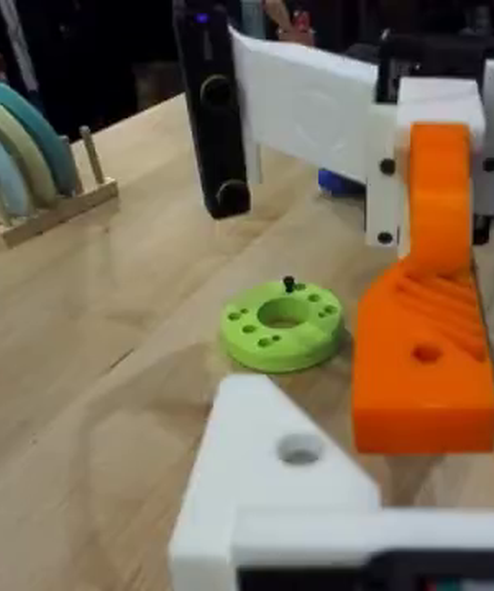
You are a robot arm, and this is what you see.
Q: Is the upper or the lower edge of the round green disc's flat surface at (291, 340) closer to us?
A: the lower edge
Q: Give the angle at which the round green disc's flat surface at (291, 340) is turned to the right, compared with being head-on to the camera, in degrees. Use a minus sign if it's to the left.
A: -5
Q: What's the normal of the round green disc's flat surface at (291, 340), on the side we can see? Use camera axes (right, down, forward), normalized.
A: [-0.10, -0.80, -0.59]
